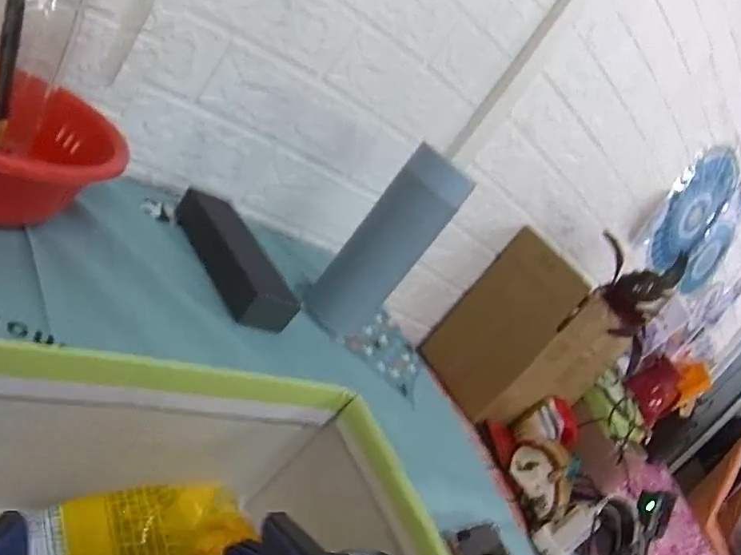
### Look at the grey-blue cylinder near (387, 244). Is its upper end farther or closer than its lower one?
Closer

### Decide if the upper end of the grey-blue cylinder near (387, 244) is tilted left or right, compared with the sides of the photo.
Right

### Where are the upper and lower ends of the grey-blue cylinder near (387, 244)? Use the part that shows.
(450, 162) and (322, 326)

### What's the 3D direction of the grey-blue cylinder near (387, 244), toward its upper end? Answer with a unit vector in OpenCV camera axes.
x=0.61, y=-0.74, z=-0.27

